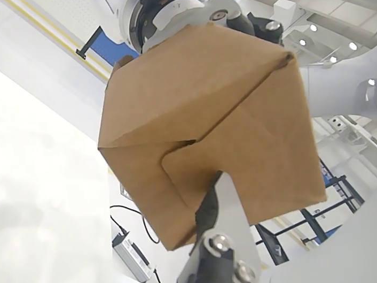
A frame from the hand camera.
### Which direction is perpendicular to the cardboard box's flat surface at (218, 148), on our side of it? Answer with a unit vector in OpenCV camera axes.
x=0.21, y=0.49, z=-0.84

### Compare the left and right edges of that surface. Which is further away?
The right edge

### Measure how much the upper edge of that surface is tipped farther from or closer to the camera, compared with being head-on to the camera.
Closer to the camera by 33°

